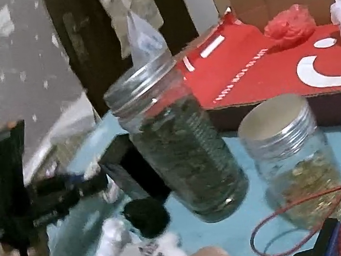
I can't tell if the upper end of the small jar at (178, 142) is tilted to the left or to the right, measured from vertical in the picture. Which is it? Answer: To the left
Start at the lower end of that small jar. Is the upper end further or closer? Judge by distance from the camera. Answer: Closer
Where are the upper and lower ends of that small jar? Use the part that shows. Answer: (135, 65) and (230, 215)
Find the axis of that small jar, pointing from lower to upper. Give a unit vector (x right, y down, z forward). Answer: x=-0.53, y=-0.78, z=-0.35
